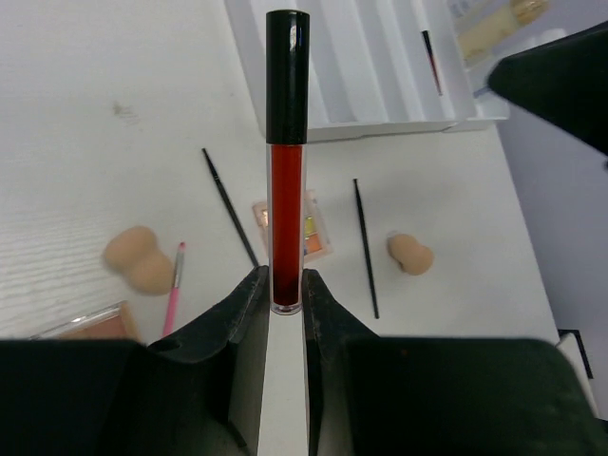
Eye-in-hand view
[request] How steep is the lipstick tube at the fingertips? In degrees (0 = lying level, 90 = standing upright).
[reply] 29°.
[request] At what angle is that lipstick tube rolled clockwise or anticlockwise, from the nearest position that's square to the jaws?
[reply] 1° clockwise.
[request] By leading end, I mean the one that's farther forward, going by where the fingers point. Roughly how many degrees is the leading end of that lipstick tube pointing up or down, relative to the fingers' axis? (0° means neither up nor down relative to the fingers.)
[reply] 62° up.
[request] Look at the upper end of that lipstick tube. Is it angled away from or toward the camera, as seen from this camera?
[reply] Toward.
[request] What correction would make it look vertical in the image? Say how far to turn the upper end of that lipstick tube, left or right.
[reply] Turn it 1° left.
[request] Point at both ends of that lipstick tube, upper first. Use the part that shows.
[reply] (288, 10) and (285, 313)
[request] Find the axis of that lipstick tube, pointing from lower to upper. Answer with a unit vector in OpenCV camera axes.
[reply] (0.03, -0.93, -0.37)
